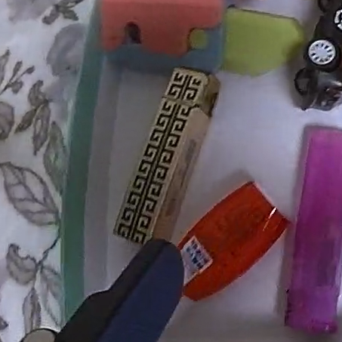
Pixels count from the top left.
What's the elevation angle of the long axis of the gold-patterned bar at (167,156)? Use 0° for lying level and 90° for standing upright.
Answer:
1 deg
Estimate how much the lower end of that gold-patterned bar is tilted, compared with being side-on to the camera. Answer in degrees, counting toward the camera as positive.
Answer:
7
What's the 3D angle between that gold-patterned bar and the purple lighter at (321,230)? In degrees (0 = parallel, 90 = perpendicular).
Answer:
8 deg
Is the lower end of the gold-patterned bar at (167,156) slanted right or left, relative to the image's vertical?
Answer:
Left
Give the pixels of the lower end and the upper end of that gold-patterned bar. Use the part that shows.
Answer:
(138,245) and (200,69)
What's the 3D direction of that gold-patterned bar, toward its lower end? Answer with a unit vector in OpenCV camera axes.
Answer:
x=-0.34, y=0.94, z=-0.09
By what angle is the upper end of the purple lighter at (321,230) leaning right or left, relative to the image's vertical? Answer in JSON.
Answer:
{"direction": "right", "degrees": 7}
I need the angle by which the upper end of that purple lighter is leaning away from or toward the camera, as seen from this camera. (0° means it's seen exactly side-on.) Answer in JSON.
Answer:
{"direction": "away", "degrees": 8}
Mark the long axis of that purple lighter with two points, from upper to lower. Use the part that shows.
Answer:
(335,128) and (308,332)
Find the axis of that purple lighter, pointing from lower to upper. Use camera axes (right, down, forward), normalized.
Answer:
x=0.23, y=-0.95, z=0.19
